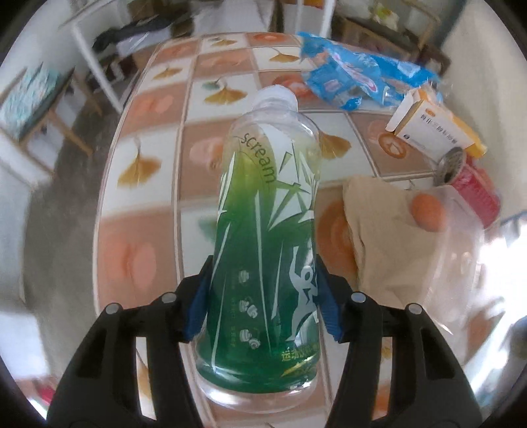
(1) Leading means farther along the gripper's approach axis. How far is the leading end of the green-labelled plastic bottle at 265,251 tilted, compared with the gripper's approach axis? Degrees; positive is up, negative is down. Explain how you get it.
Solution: Ends: upper 275,85; lower 254,412
Axis, lower to upper (right, down, forward): (0.06, -0.94, 0.33)
Fingers: (-0.01, -0.29, 0.96)
Result: 54
